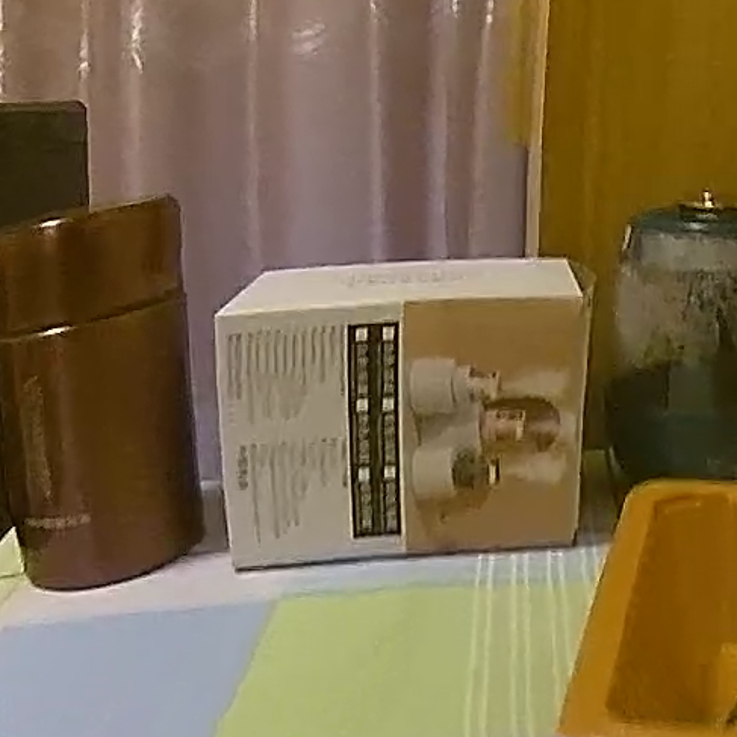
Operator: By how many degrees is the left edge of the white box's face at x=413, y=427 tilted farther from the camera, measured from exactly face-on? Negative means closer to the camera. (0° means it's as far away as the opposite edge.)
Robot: 4
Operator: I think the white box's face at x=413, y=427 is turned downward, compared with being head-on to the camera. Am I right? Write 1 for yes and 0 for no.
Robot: 1
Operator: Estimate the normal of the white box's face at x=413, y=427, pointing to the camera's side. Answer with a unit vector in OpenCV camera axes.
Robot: x=-0.11, y=0.19, z=-0.98
